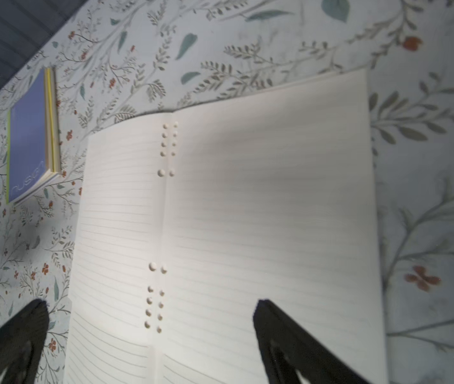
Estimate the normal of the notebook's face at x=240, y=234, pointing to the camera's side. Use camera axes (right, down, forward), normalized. x=-0.25, y=-0.18, z=-0.95
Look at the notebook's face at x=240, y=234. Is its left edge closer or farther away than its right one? farther away
